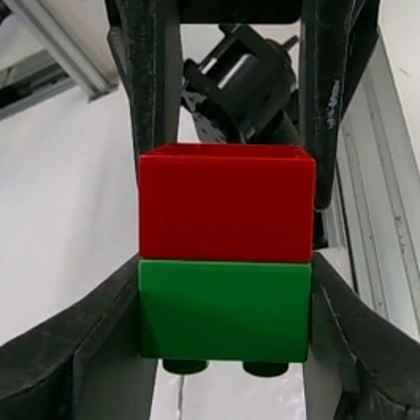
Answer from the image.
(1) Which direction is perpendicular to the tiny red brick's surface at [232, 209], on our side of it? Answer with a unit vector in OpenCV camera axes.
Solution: (-0.08, 0.21, -0.98)
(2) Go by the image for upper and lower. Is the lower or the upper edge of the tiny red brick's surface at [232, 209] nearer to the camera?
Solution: Upper
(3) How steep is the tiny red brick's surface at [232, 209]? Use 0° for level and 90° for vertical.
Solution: 56 deg
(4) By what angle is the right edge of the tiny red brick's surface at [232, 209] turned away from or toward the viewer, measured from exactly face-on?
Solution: Toward by 3 deg
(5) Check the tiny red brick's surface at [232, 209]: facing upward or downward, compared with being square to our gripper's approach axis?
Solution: Up
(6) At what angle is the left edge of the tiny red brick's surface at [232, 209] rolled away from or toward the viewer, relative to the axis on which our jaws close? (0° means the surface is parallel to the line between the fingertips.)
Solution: 0 deg
